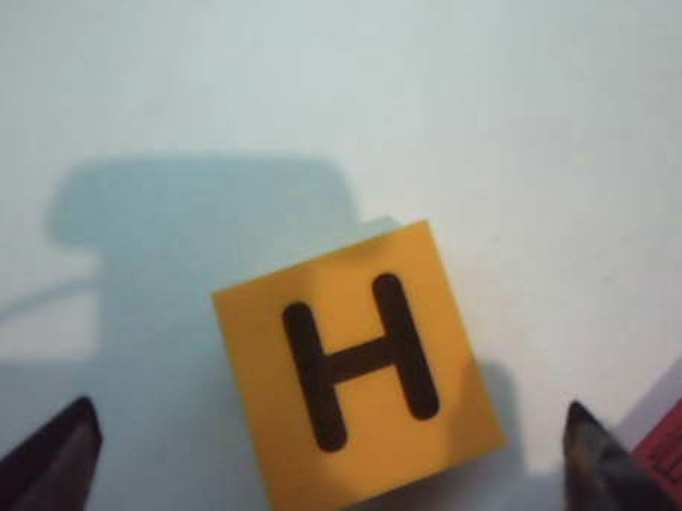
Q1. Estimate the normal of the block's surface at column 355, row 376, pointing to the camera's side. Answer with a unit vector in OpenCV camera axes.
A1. [-0.04, -0.04, -1.00]

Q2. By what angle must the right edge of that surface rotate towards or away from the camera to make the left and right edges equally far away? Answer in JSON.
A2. {"turn": "away", "degrees": 1}

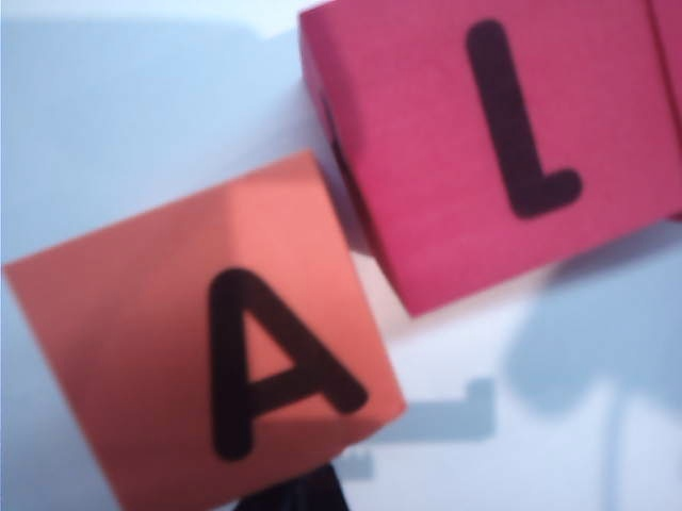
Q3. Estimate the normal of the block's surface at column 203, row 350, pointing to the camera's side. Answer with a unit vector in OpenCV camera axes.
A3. [0.16, 0.03, -0.99]

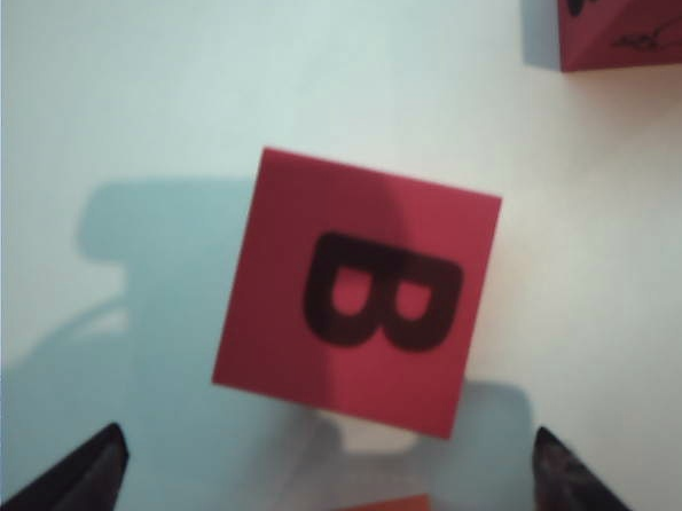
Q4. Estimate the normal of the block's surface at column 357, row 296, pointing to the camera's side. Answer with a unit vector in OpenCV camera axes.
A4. [-0.14, 0.06, -0.99]

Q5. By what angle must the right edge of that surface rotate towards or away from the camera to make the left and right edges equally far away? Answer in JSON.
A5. {"turn": "away", "degrees": 6}

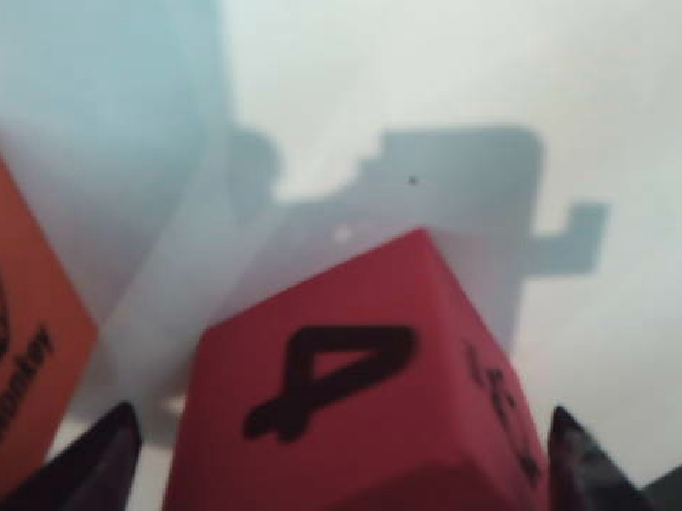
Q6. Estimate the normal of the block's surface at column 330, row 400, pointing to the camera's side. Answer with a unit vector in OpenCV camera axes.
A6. [-0.50, -0.70, -0.52]

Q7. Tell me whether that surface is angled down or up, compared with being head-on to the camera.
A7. Up

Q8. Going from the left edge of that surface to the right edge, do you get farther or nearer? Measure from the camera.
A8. Nearer

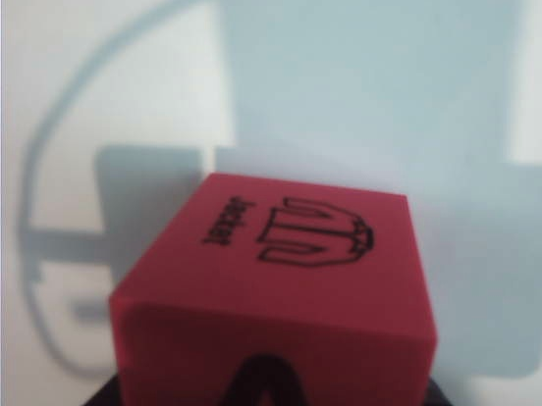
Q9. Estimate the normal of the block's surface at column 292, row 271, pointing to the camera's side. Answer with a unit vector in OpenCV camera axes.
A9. [0.06, -0.89, -0.46]

